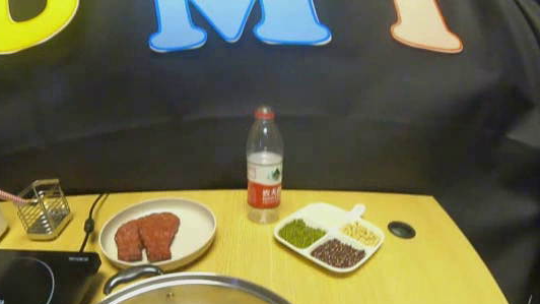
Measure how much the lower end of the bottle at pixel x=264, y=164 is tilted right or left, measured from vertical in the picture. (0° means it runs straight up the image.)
Left by 1°.
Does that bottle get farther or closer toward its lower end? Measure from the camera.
Farther.
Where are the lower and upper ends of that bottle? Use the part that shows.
x=261, y=223 and x=264, y=106
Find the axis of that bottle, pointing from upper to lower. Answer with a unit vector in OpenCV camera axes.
[-0.04, 0.98, 0.19]
